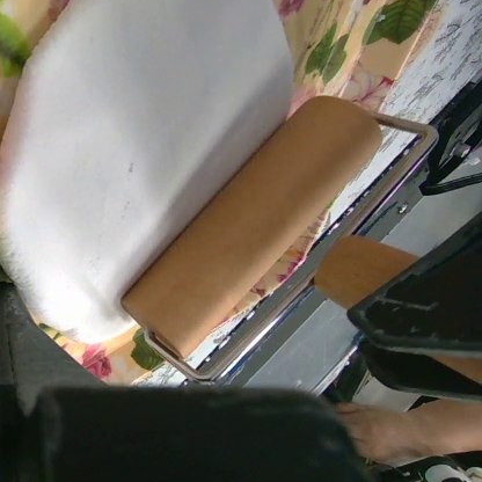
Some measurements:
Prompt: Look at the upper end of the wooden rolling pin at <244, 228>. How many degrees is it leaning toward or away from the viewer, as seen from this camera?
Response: away by 19 degrees

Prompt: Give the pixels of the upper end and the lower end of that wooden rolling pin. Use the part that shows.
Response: <352, 103> and <152, 335>

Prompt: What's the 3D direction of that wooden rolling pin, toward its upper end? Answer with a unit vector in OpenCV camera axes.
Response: (0.59, -0.76, 0.28)

